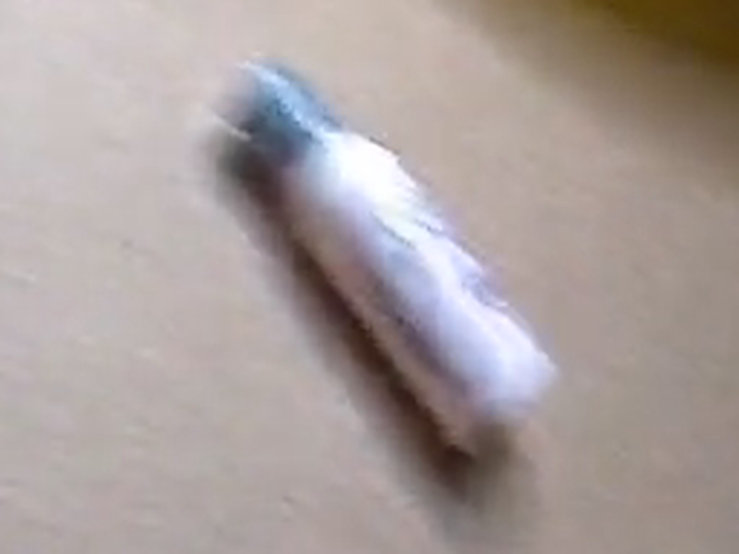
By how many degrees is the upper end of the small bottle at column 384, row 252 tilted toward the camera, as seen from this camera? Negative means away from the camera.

-8

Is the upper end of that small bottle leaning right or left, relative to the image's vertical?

left

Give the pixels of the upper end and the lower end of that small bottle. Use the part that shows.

column 241, row 81 and column 519, row 426

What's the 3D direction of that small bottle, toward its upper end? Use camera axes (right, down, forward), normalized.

(-0.65, -0.74, 0.13)

